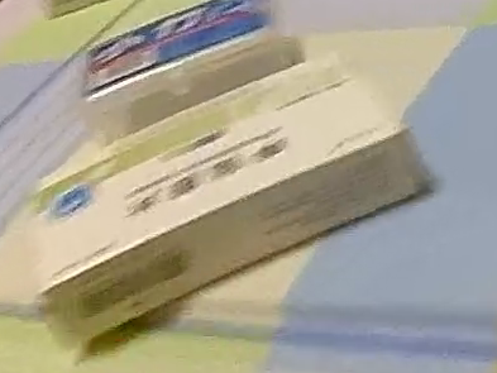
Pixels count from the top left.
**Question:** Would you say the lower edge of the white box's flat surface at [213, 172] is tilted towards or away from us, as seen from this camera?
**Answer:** towards

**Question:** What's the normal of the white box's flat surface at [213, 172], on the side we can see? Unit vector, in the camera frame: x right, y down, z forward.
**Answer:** [-0.32, -0.78, -0.54]

